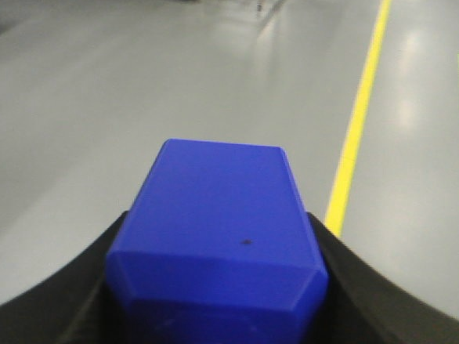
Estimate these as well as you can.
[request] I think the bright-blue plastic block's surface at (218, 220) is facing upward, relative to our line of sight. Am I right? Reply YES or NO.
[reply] YES
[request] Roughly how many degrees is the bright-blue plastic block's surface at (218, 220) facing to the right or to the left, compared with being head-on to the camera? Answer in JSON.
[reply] {"direction": "right", "degrees": 5}
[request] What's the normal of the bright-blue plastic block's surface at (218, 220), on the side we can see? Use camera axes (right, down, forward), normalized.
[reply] [0.07, -0.87, -0.50]
